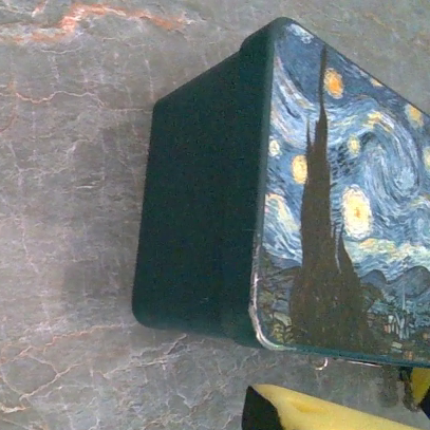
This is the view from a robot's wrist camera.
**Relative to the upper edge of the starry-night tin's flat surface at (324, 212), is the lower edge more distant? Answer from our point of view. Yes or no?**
no

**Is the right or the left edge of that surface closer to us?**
left

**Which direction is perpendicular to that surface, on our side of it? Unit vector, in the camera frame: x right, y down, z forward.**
x=0.72, y=-0.13, z=-0.68

